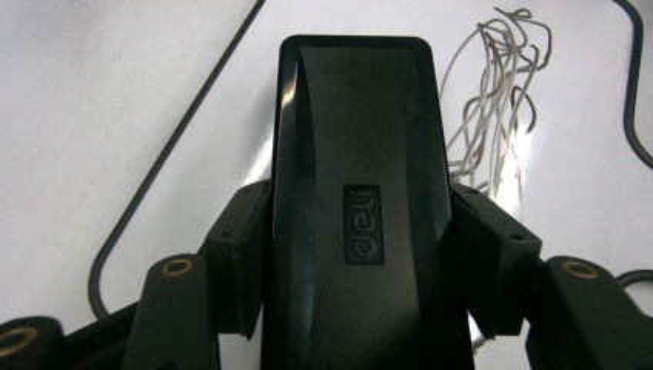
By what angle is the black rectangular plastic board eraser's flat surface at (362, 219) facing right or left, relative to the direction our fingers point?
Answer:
right by 2 deg
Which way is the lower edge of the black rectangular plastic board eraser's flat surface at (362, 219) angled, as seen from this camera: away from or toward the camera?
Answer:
toward
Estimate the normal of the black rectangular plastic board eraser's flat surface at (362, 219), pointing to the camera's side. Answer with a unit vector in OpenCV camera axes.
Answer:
x=0.02, y=-0.33, z=-0.94
